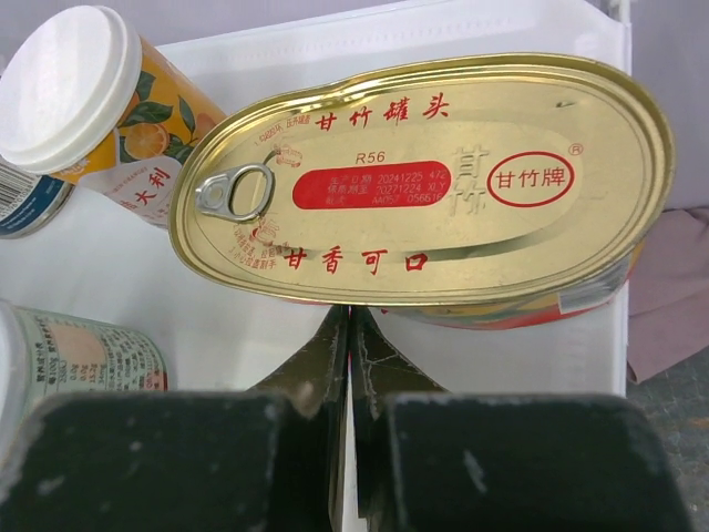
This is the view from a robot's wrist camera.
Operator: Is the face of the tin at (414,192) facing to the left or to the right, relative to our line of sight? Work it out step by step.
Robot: Normal (right, down, forward): x=-0.39, y=-0.35, z=-0.85
Result: To the left
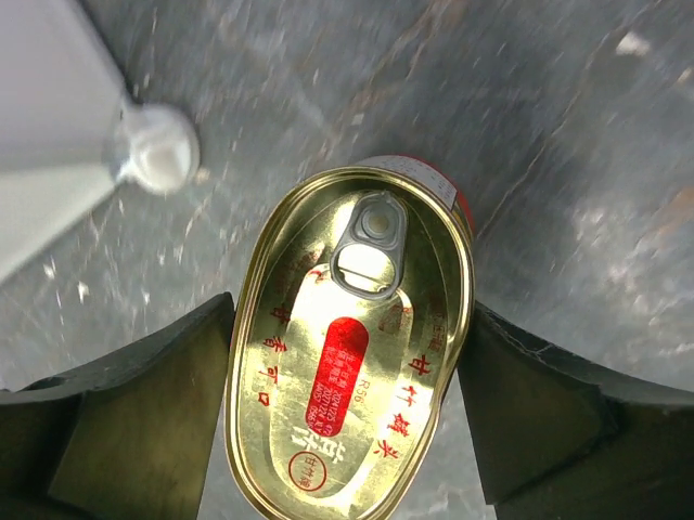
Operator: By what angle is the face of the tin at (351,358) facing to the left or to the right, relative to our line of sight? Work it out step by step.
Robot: Normal (right, down, forward): x=-0.24, y=0.13, z=-0.96
Result: To the left by 14°
